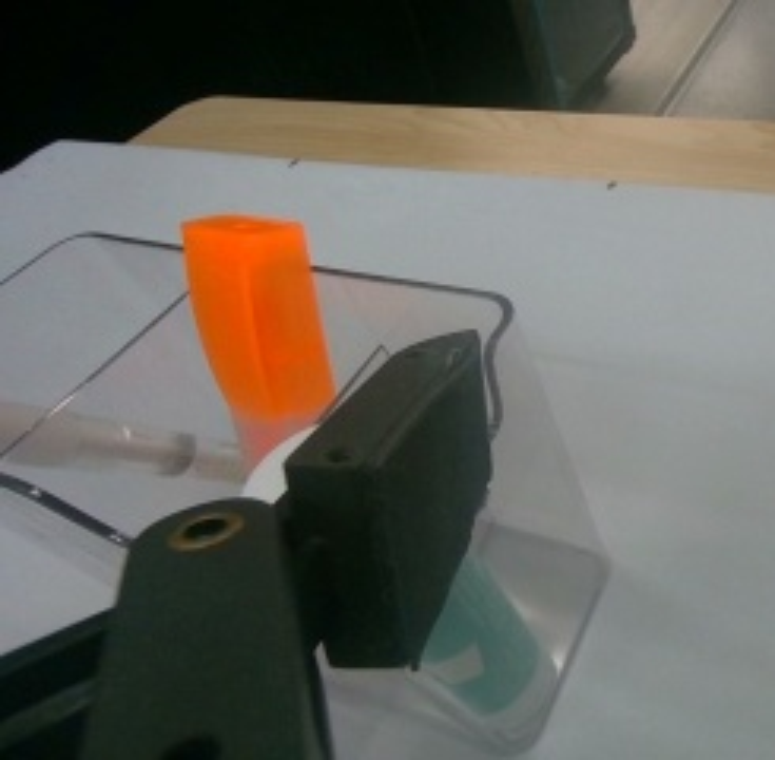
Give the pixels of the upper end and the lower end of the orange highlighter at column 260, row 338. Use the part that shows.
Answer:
column 224, row 216 and column 295, row 453
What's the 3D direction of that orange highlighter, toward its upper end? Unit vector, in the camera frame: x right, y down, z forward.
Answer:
x=-0.20, y=-0.93, z=-0.32
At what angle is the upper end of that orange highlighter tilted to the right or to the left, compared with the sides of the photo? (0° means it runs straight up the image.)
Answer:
17° to the left
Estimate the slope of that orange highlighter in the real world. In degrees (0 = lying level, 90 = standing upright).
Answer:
63°
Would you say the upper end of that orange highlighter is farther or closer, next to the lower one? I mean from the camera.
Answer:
closer
